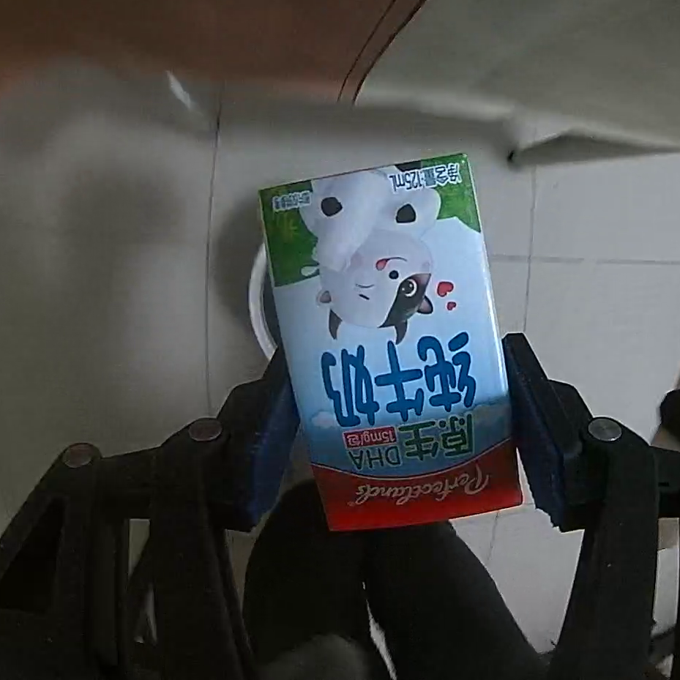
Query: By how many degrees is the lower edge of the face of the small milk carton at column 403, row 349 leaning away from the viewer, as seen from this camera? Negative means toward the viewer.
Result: 11
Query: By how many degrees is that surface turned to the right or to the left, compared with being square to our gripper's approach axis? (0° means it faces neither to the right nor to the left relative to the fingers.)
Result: to the left by 1°
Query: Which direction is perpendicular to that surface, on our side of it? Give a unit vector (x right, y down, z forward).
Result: x=-0.14, y=0.18, z=-0.97
